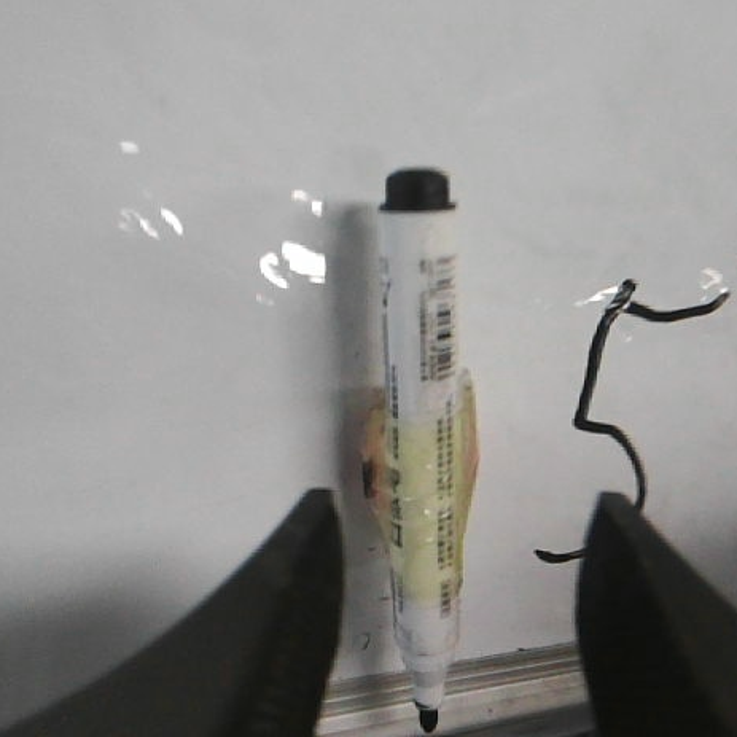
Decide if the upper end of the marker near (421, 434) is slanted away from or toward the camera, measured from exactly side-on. Toward
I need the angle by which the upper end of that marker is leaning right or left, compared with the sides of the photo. Left by 1°
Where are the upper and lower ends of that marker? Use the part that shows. (416, 169) and (427, 731)
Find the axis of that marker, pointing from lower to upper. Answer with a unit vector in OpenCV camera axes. [-0.04, -0.93, -0.38]
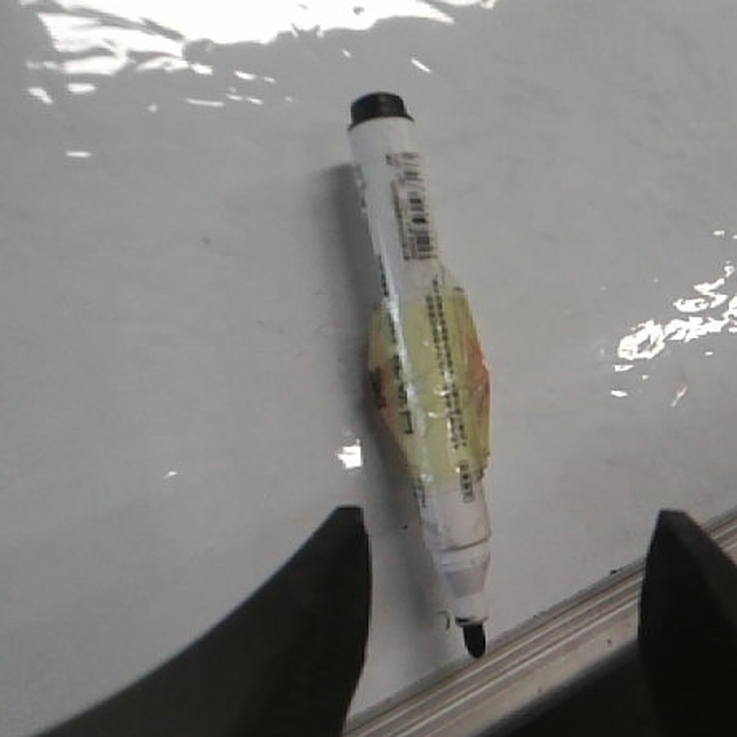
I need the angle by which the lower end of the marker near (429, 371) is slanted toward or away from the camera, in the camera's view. Toward by 3°
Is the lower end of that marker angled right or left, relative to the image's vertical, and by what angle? Right by 11°
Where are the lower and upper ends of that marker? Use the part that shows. (483, 655) and (375, 93)
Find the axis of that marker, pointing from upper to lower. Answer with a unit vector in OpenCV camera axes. [0.18, 0.98, -0.06]
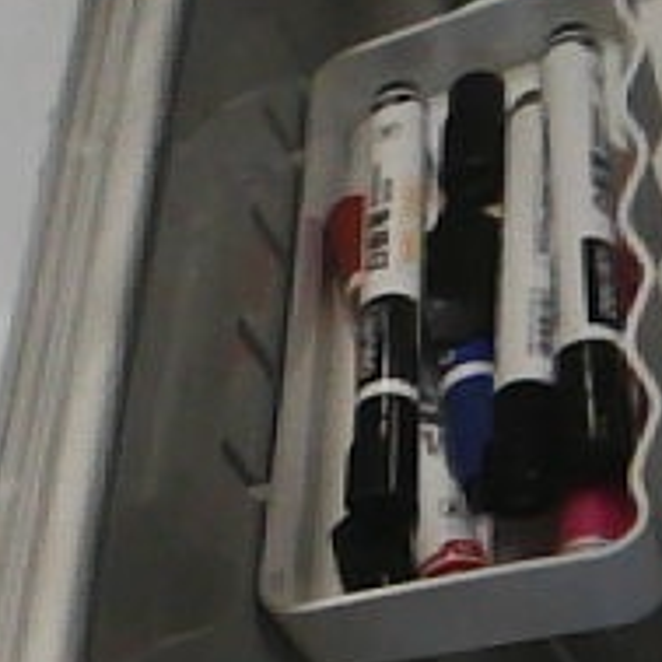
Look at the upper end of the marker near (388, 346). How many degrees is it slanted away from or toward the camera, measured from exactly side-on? Away by 45°
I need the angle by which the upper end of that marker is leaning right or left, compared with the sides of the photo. Right by 3°
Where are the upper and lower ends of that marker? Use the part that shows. (401, 86) and (376, 590)
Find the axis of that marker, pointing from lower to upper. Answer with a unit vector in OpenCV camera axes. [0.03, -0.71, 0.70]
